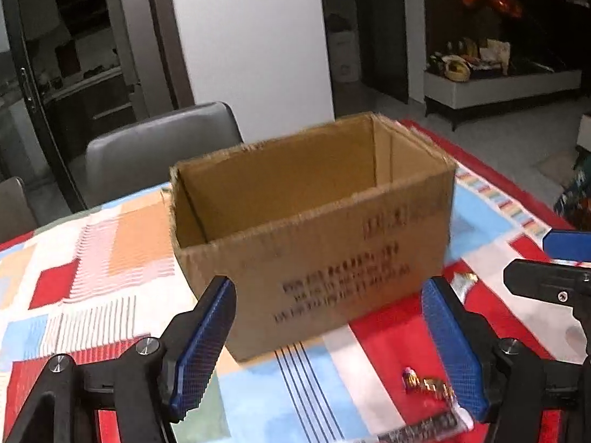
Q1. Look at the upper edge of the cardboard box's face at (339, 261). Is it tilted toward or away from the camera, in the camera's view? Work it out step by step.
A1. Normal (right, down, forward): (0.29, 0.56, -0.77)
Result: toward the camera

